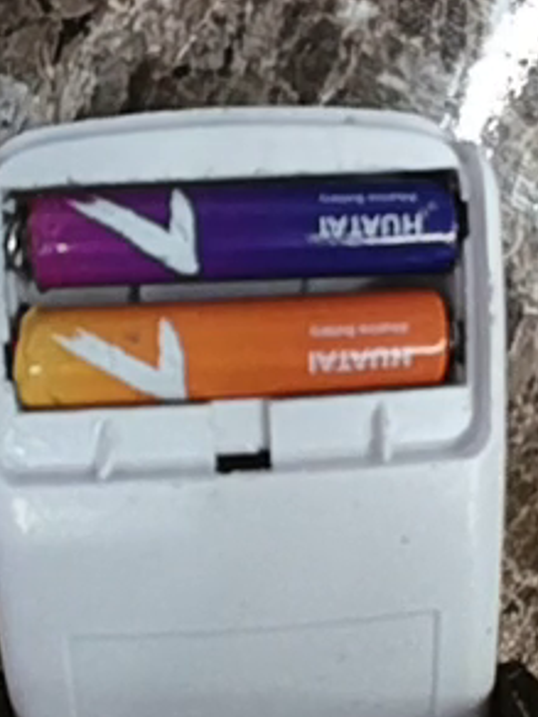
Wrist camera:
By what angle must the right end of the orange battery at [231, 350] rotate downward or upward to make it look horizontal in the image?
turn it downward by 4°
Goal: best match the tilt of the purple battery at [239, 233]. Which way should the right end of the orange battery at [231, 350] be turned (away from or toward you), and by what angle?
turn it away from me by 1°
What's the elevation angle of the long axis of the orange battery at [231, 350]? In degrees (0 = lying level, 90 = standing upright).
6°
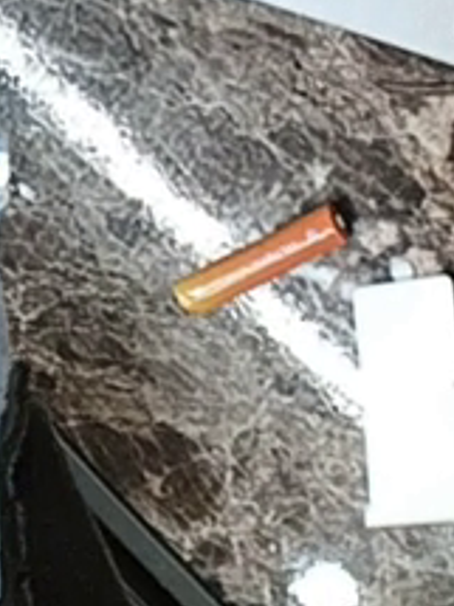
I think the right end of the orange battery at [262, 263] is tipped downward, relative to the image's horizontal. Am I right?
no
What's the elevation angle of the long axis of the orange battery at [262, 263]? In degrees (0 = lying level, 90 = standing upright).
0°
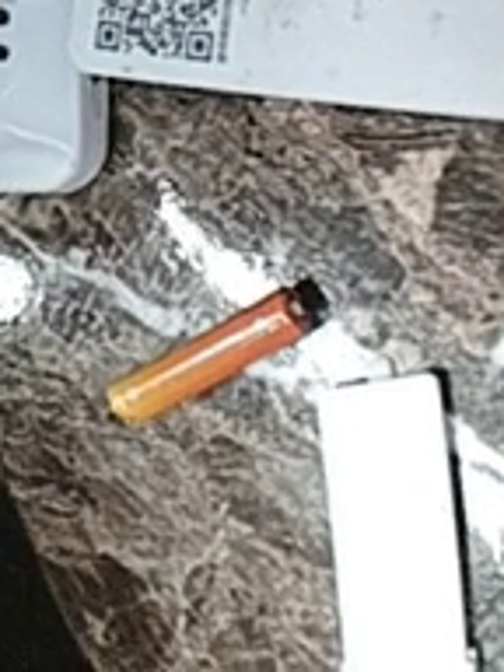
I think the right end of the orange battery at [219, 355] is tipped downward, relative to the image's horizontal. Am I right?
no
